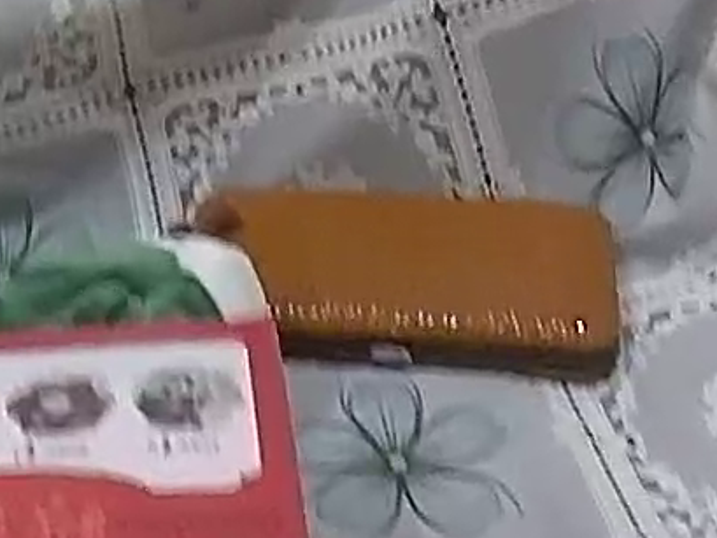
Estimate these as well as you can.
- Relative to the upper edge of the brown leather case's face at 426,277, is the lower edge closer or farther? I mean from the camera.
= Closer.
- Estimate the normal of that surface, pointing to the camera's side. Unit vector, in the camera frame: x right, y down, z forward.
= (-0.03, -0.76, -0.65)
